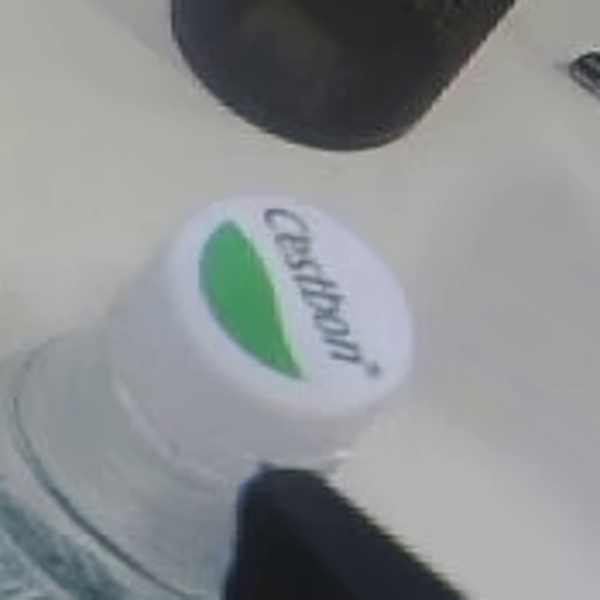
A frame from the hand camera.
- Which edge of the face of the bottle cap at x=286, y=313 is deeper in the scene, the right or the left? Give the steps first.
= Normal (right, down, forward): x=0.41, y=-0.52, z=-0.74
Result: Right
